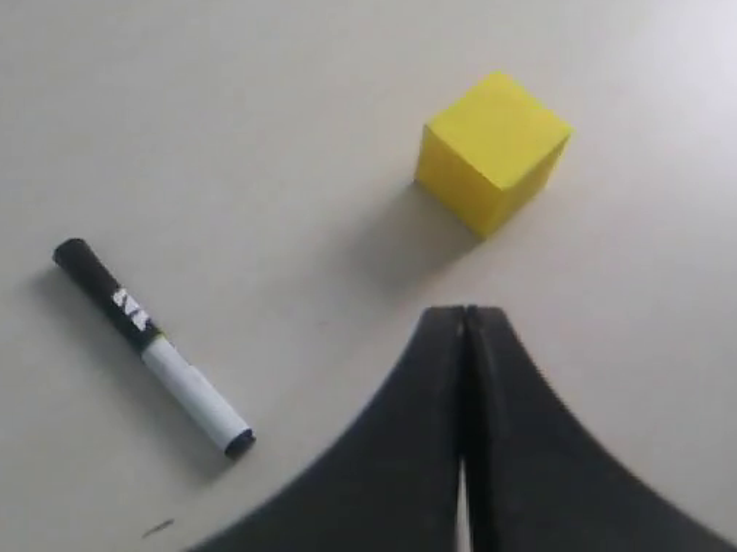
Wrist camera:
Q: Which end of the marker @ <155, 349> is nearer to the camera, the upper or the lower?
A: the lower end
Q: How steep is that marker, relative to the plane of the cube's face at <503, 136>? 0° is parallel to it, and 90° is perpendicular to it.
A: 4°
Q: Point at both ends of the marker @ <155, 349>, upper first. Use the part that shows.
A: <62, 243> and <245, 452>
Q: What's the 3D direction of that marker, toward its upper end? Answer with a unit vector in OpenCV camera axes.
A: x=-0.69, y=-0.69, z=0.22
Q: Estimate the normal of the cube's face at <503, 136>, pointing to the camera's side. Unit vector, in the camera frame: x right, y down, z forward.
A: x=0.00, y=-0.38, z=-0.92
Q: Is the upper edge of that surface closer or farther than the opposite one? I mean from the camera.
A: farther
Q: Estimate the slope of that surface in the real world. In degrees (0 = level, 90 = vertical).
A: 1°
